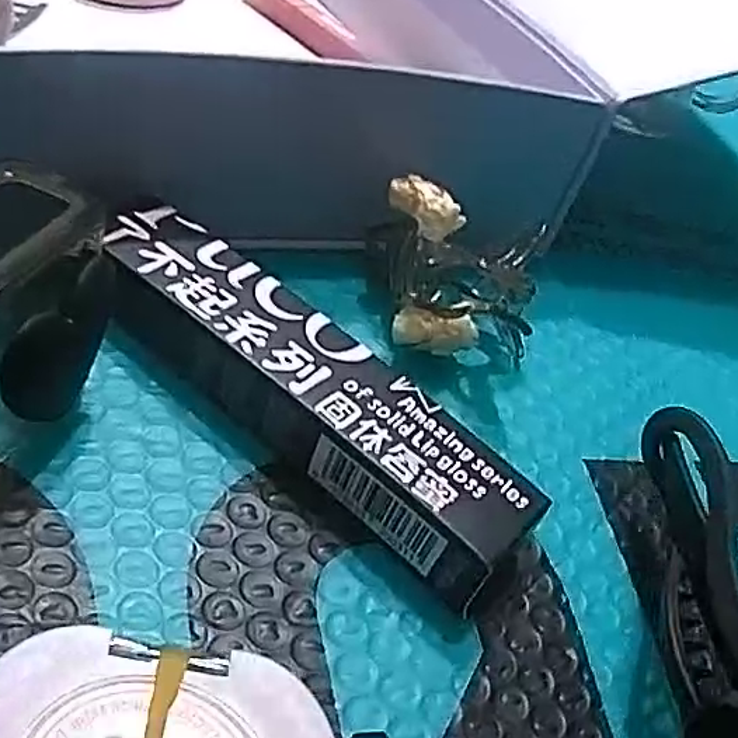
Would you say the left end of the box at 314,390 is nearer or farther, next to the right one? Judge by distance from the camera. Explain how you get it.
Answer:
Ends: left 107,225; right 511,566
Axis, right to left (right, down, forward): x=-0.74, y=-0.60, z=0.29
Result: Farther.
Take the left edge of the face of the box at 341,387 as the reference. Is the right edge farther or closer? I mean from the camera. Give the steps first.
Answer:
Normal (right, down, forward): x=0.29, y=-0.70, z=-0.65
Result: Farther.
